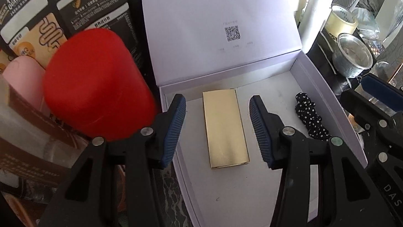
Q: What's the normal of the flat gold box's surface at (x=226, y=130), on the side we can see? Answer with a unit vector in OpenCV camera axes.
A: x=-0.04, y=-0.35, z=-0.94
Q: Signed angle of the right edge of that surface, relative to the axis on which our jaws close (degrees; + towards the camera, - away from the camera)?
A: -1
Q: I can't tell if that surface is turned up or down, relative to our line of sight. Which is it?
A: Up
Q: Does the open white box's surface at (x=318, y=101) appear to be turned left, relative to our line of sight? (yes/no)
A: Yes
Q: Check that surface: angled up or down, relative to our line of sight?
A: Down
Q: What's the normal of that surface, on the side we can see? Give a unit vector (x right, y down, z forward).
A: x=-0.96, y=0.22, z=-0.15
